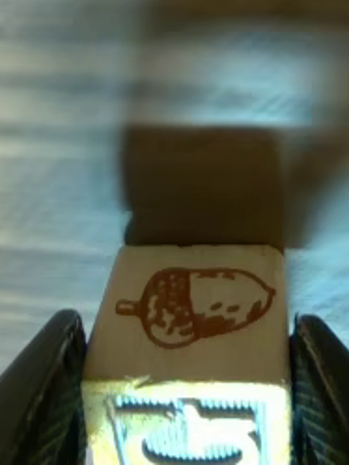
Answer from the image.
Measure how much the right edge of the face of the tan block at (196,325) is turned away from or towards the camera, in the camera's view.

4° towards the camera

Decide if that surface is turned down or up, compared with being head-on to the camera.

up

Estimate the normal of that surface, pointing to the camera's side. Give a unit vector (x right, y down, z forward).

(-0.06, -0.82, -0.56)

